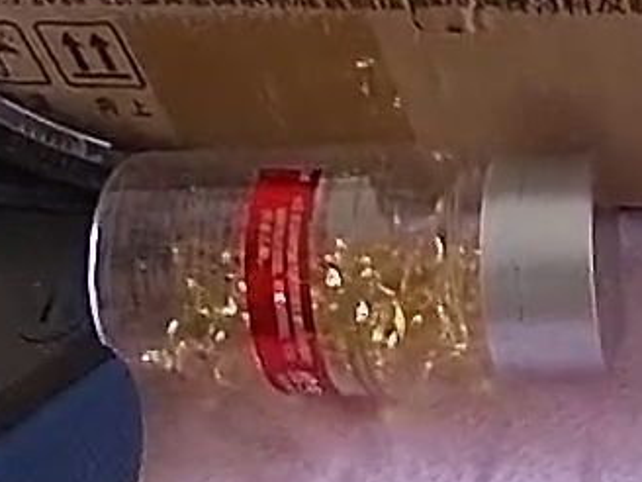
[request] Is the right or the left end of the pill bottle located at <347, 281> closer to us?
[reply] the right end
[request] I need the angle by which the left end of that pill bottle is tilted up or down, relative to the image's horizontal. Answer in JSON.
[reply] {"direction": "none", "degrees": 0}
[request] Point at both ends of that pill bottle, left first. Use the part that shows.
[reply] <88, 277> and <607, 279>
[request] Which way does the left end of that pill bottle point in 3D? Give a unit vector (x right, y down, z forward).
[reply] [-0.96, 0.01, 0.28]
